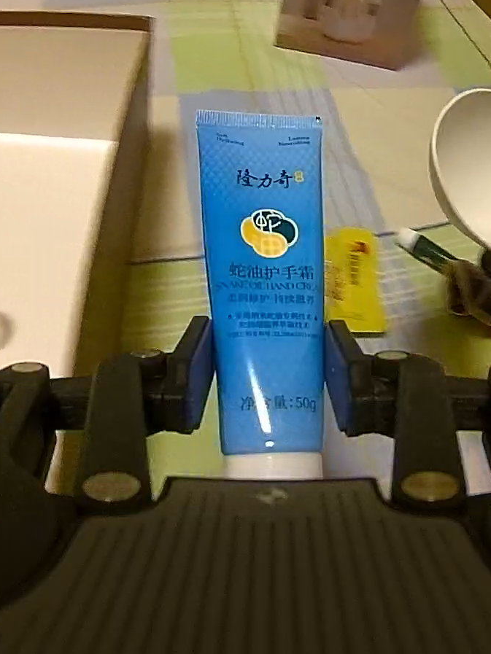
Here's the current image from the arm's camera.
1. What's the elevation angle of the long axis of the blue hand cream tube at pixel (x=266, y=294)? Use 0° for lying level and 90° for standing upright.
25 degrees
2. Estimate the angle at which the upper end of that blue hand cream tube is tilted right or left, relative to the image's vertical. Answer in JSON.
{"direction": "left", "degrees": 3}
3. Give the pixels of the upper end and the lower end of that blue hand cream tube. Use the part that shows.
(x=257, y=108) and (x=275, y=479)
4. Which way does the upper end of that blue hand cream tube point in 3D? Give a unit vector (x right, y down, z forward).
x=-0.04, y=-1.00, z=0.03
